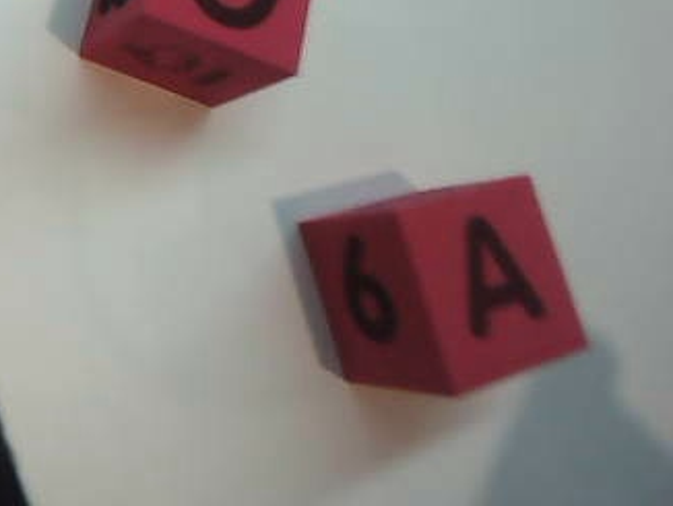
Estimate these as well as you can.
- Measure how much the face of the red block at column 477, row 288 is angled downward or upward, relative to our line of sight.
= Upward by 5 degrees.
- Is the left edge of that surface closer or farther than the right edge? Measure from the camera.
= Closer.
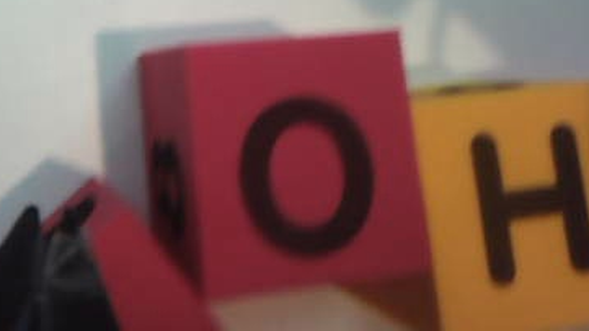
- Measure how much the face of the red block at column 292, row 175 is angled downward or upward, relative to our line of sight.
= Downward by 5 degrees.
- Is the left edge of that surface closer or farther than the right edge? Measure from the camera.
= Closer.
